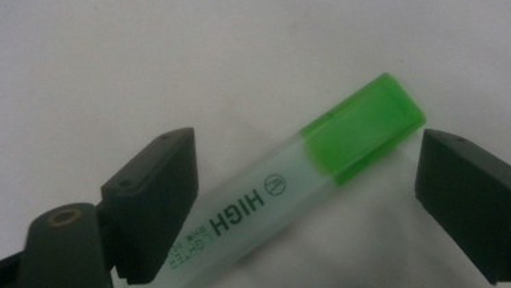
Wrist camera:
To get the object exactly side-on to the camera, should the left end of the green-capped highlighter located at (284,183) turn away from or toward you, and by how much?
0 degrees
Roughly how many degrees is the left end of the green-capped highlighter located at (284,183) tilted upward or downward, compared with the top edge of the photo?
37 degrees downward
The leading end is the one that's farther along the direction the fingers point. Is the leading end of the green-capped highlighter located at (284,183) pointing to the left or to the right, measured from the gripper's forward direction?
to the right
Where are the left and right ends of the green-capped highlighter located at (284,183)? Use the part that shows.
(150,283) and (405,92)
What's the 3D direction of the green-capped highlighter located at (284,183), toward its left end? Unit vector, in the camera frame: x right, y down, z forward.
(-0.81, 0.59, 0.01)
